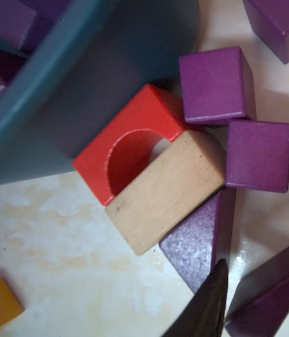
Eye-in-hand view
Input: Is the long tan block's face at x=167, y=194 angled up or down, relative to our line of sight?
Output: Down
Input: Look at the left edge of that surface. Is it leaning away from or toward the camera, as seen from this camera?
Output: Away
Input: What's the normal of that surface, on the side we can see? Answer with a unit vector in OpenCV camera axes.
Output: x=-0.64, y=0.07, z=-0.77
